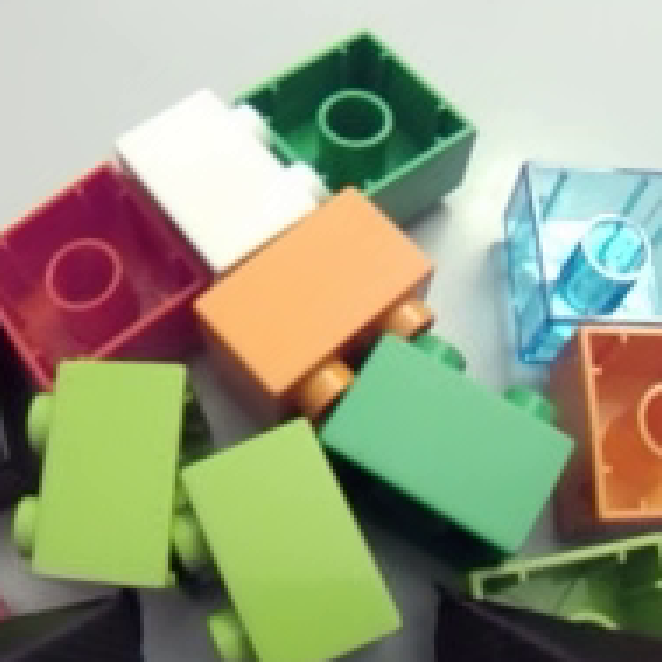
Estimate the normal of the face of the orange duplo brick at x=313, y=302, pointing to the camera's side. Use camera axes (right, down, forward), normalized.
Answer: [0.03, -0.39, -0.92]
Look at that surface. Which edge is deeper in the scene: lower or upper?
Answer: the upper edge
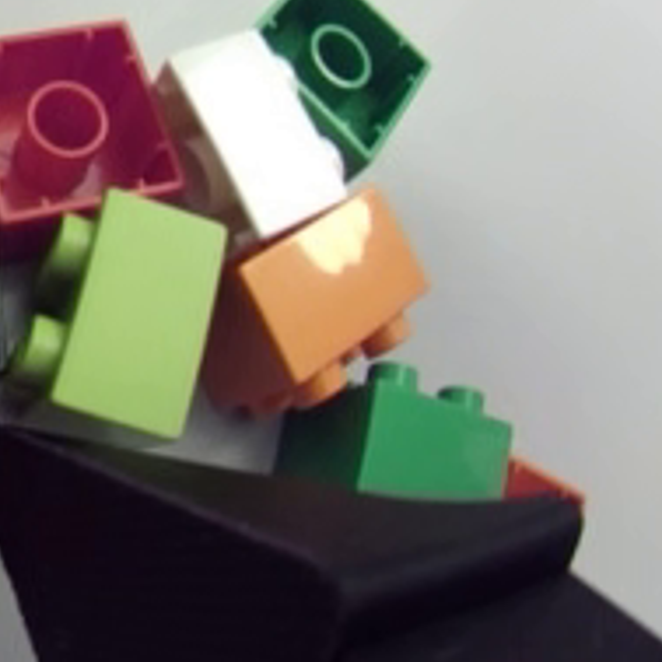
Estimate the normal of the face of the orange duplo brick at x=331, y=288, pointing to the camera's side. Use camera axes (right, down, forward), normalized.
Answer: [0.50, -0.20, -0.84]
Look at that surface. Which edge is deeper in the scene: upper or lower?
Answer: the upper edge
